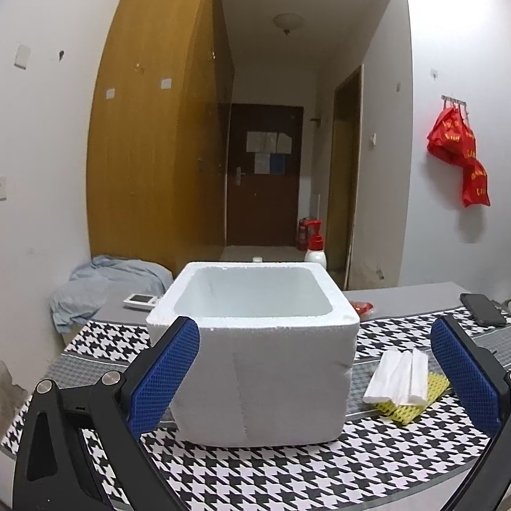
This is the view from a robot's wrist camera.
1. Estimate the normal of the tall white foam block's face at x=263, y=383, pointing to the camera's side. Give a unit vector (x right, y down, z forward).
(0.00, 0.27, -0.96)
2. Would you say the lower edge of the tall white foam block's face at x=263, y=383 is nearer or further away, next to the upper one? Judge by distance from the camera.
further away
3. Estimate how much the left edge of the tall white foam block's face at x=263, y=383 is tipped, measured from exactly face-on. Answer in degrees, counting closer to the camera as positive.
3
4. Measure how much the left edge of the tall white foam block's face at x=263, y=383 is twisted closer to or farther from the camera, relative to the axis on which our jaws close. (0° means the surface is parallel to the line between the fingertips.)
11 degrees closer to the camera
